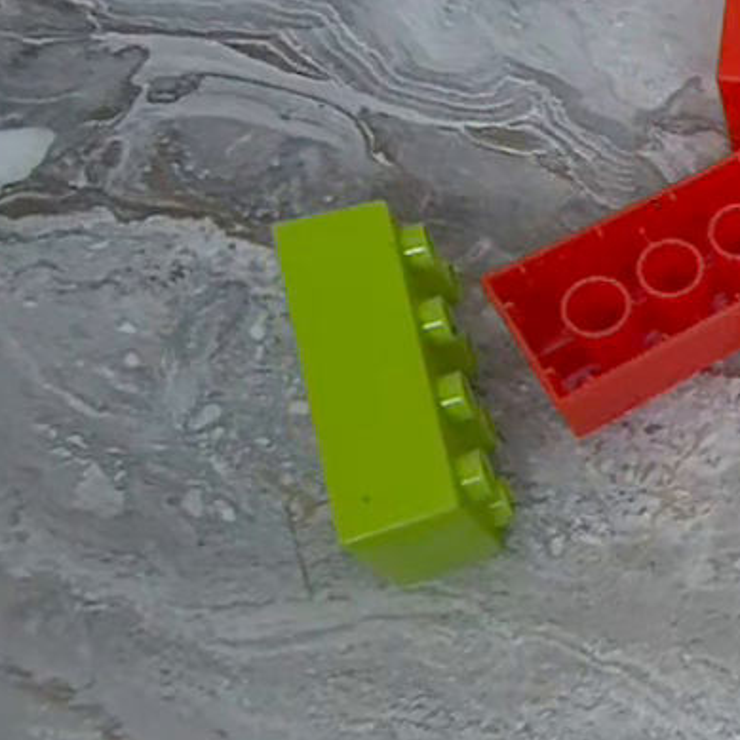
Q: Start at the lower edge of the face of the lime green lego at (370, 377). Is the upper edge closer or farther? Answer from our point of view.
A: Farther
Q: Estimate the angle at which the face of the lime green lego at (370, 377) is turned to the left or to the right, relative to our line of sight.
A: 21 degrees to the left
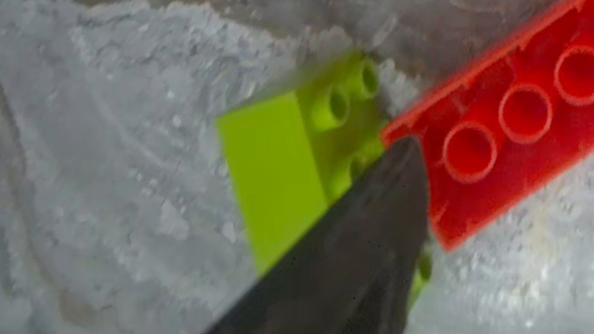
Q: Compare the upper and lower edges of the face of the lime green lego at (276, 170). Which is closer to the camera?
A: The upper edge
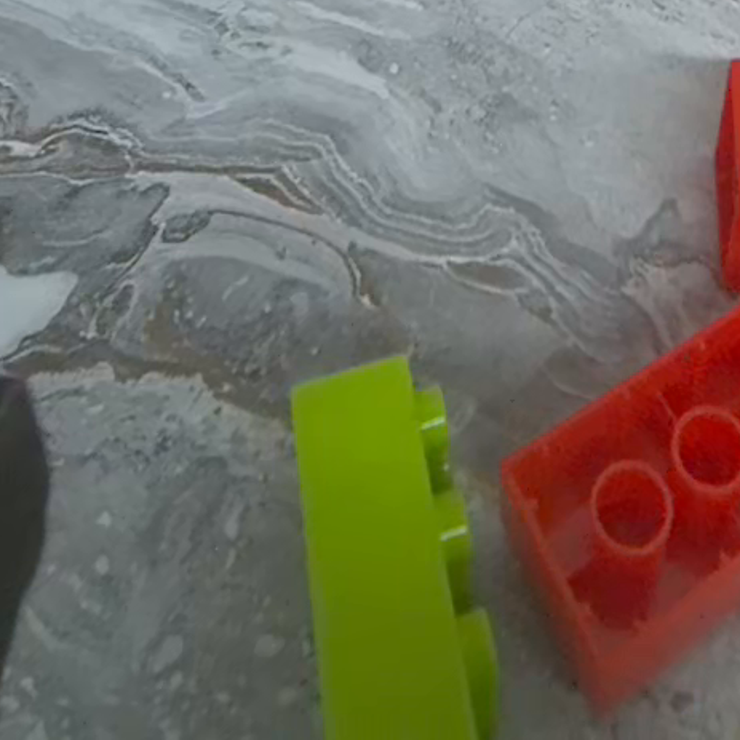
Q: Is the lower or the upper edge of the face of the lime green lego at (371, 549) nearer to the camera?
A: The lower edge
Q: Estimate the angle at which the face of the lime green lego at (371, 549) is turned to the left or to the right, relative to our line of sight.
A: 8 degrees to the left
